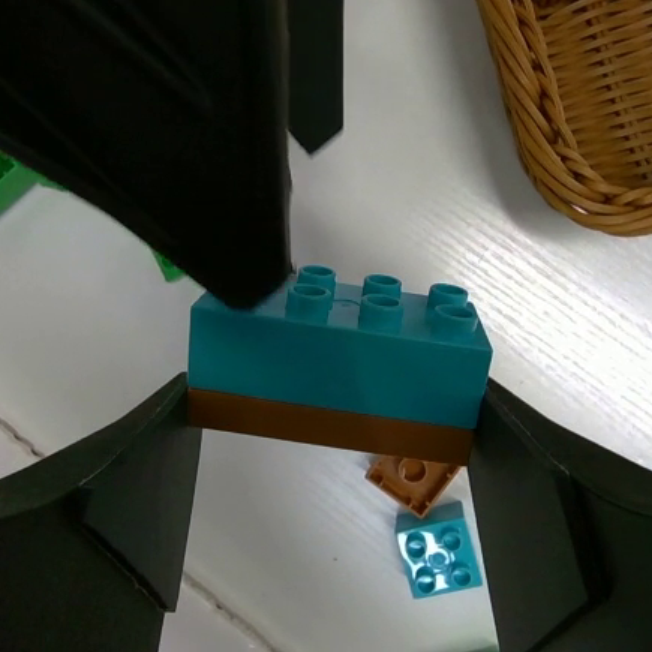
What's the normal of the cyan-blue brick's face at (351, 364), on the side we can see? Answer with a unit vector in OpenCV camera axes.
x=-0.09, y=0.37, z=-0.92

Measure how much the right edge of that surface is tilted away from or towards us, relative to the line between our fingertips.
Towards us by 4°.

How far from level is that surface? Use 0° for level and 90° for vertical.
18°.

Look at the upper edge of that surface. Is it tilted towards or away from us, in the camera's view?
Towards us.

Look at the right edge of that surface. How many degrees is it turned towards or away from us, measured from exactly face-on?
Towards us by 3°.

